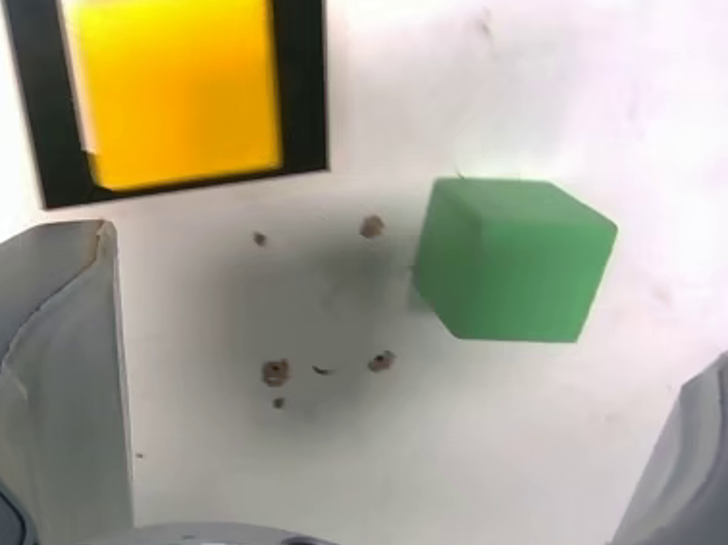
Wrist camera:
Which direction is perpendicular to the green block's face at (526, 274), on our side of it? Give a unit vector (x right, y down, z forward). (0.20, 0.41, -0.89)
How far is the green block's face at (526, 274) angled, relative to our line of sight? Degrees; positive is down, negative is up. 27
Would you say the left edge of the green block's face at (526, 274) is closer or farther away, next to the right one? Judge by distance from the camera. Closer.
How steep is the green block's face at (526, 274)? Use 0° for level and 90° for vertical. 4°.
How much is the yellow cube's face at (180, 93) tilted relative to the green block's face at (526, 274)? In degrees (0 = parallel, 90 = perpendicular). 4°.
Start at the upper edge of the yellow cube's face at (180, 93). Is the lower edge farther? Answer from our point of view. Yes.
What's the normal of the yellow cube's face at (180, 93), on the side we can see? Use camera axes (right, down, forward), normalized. (0.27, 0.43, -0.86)
